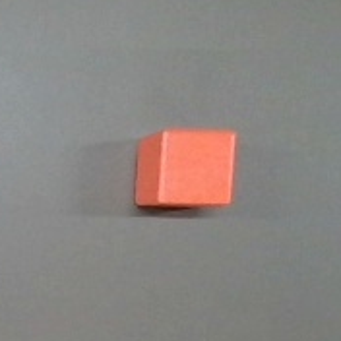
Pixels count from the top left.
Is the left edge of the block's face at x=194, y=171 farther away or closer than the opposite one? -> closer
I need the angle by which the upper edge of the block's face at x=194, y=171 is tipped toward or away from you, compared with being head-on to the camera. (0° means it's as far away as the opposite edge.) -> 3 deg away from me
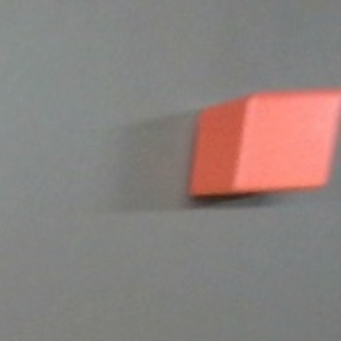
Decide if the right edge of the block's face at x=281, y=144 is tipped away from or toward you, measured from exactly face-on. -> away from me
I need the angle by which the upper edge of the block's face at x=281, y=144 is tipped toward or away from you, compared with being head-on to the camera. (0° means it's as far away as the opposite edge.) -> 2 deg away from me
